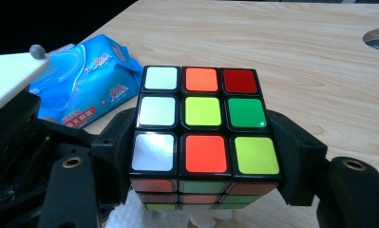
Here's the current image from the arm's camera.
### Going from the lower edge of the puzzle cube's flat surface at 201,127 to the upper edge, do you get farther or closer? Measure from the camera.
farther

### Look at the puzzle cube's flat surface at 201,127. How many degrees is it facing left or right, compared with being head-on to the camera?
right by 8 degrees

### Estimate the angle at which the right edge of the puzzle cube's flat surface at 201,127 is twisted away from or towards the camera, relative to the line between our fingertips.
0 degrees

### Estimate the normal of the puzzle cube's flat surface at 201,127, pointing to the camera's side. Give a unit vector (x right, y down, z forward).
x=0.06, y=-0.53, z=-0.84

